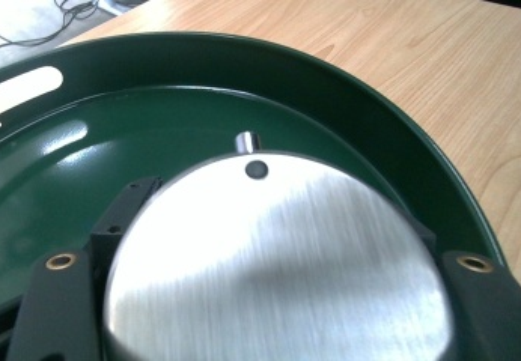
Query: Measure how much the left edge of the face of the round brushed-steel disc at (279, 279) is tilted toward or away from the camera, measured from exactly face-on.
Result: Toward the camera by 7 degrees
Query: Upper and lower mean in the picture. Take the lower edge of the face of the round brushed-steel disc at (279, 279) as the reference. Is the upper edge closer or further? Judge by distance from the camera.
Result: Further
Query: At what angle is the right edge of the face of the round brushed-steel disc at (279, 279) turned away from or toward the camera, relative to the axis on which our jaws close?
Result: Toward the camera by 3 degrees
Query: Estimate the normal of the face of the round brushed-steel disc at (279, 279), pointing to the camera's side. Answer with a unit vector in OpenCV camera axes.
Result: (0.06, -0.56, -0.83)
